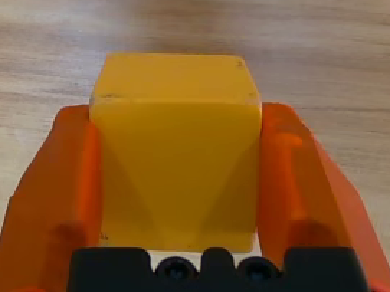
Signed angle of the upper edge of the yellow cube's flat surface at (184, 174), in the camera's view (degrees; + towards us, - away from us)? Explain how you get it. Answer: Normal (right, down, forward): (0.01, 0.45, -0.89)
Result: 30
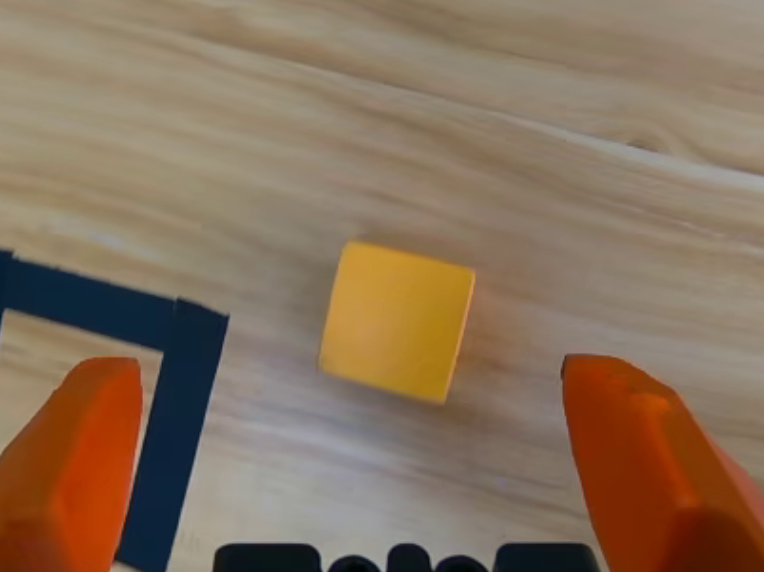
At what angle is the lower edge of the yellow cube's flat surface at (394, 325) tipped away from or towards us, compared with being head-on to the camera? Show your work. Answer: Normal (right, down, forward): (-0.07, 0.03, -1.00)
Result: 5° away
